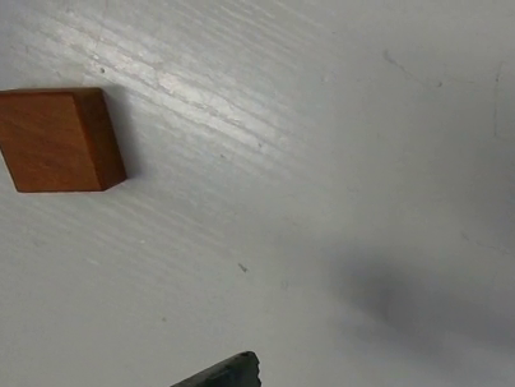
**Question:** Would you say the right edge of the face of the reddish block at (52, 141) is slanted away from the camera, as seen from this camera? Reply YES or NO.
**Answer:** NO

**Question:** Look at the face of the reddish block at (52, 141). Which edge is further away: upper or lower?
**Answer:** lower

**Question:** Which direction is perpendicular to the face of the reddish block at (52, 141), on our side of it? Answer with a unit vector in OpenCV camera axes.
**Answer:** (-0.29, 0.26, -0.92)

